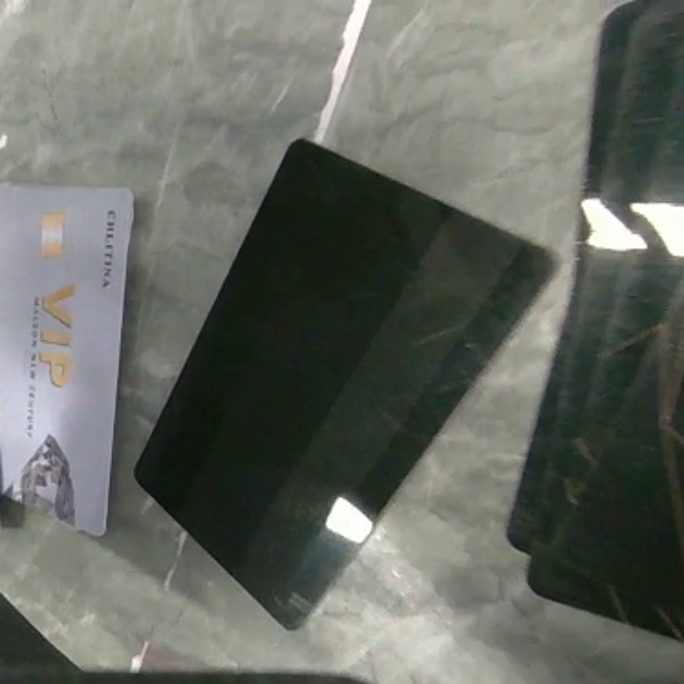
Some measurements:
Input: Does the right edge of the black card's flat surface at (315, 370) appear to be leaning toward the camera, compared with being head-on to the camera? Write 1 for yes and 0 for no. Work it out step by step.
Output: Normal (right, down, forward): [-0.51, 0.02, -0.86]
Result: 1
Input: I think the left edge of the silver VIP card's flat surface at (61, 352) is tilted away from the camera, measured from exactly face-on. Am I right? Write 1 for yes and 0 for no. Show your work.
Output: Normal (right, down, forward): [-0.51, 0.01, -0.86]
Result: 1
